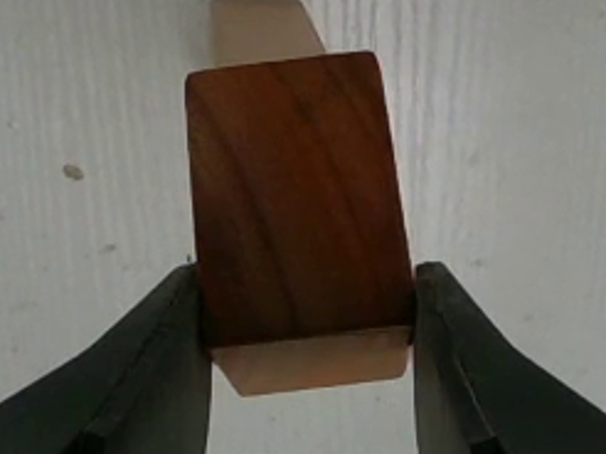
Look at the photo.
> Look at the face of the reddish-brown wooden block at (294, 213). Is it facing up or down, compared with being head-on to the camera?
Up
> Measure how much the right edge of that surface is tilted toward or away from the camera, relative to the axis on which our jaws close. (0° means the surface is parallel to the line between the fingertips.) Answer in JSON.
{"direction": "away", "degrees": 3}
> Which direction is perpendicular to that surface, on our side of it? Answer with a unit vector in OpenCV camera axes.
x=-0.01, y=-0.21, z=-0.98
